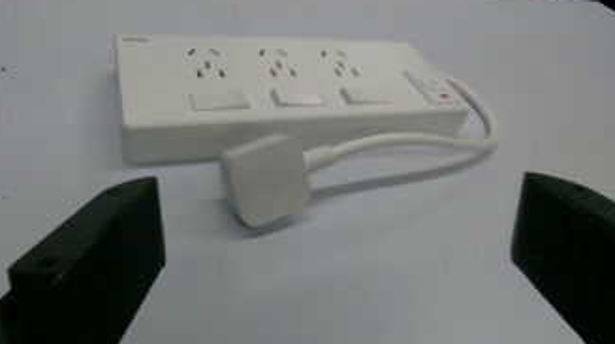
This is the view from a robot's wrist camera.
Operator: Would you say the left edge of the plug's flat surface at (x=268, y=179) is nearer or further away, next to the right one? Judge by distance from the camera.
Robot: Nearer.
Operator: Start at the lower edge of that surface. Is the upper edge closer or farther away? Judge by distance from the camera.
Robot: Closer.
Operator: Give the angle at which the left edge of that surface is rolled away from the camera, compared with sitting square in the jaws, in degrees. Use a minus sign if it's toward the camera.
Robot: -27
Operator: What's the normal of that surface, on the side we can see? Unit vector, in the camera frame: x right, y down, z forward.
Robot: x=0.48, y=0.23, z=-0.85
